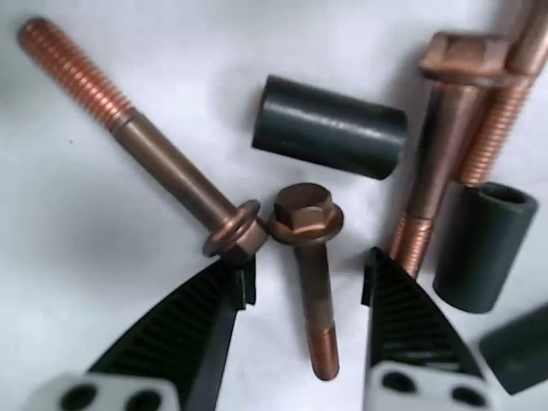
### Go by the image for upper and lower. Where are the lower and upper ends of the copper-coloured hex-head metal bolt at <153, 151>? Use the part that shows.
<254, 253> and <26, 22>

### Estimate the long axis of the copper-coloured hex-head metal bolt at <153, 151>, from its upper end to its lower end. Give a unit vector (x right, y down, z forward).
x=0.66, y=0.71, z=0.24

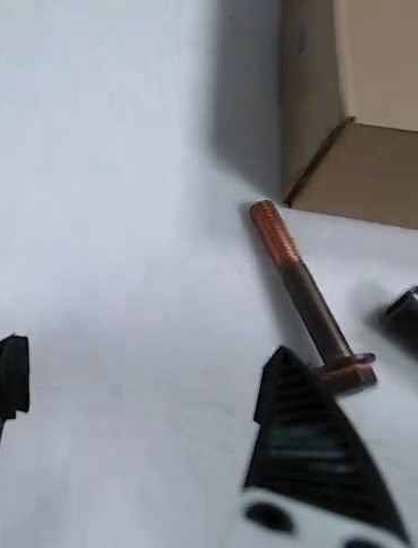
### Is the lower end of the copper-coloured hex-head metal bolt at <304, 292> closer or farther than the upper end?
Closer

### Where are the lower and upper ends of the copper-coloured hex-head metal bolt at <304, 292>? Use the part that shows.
<355, 391> and <258, 201>

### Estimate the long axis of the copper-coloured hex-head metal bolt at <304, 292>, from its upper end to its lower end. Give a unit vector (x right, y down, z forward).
x=0.34, y=0.85, z=-0.40

